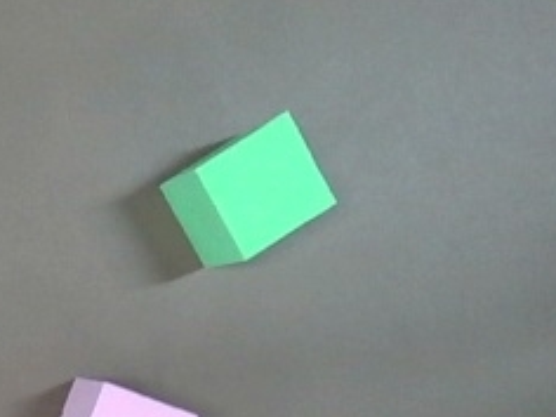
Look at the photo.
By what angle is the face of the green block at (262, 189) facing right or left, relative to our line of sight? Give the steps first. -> Normal (right, down, forward): (0.42, -0.10, -0.90)
Result: right by 24°
